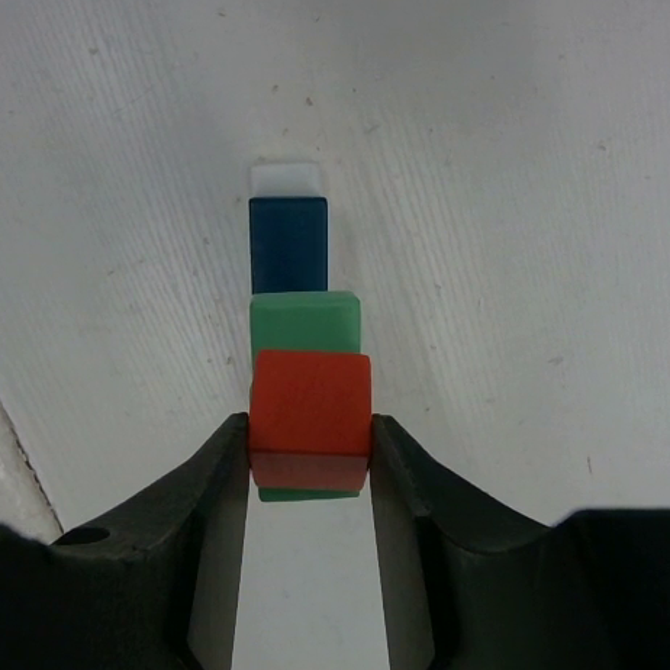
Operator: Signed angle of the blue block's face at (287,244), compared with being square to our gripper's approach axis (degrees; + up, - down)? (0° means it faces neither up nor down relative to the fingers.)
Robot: 35
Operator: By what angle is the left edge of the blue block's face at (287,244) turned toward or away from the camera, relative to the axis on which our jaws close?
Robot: Toward by 2°.
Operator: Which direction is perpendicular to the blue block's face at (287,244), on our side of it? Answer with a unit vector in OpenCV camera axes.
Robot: (0.05, 0.24, -0.97)
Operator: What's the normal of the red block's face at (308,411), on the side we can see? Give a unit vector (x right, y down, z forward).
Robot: (0.04, -0.42, -0.91)
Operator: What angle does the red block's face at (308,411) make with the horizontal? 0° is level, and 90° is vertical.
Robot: 39°.
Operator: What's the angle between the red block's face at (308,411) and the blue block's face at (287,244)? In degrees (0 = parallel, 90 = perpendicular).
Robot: 39°.
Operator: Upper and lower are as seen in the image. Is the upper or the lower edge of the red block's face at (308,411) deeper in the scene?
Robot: Upper.
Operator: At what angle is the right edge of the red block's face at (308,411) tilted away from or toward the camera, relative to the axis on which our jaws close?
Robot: Away by 1°.
